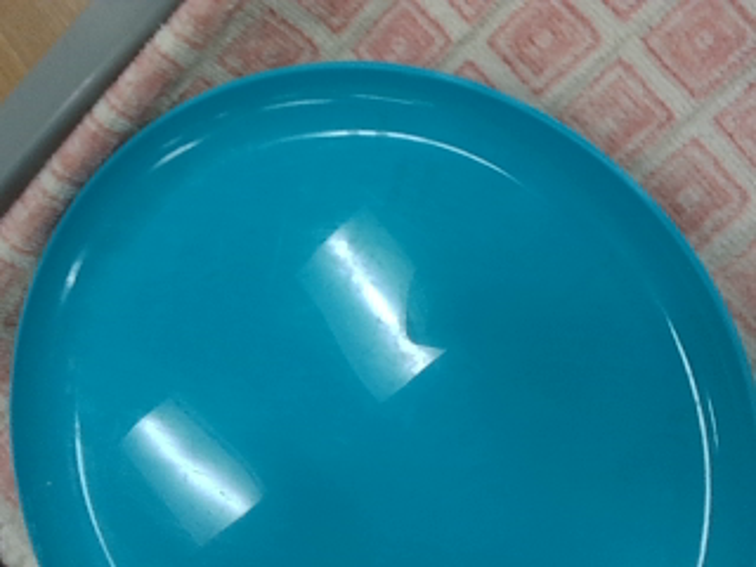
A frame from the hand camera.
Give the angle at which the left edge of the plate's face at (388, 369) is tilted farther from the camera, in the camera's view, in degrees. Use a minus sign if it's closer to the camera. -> 19
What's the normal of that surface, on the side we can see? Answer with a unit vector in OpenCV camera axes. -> (-0.33, 0.05, -0.94)
